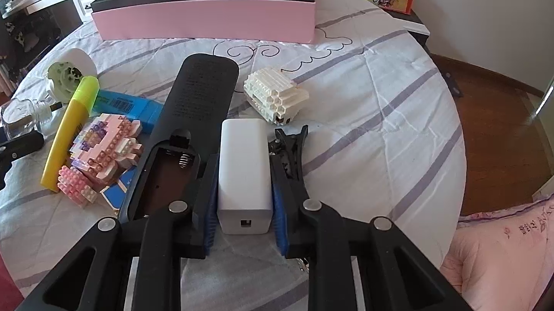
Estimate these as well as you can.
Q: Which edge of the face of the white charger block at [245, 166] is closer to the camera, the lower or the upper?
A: Lower
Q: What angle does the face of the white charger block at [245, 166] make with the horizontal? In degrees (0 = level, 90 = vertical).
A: 5°
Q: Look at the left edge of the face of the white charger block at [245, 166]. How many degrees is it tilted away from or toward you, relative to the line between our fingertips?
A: 0°
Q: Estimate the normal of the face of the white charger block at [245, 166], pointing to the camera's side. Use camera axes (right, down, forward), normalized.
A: [0.11, -0.55, -0.83]
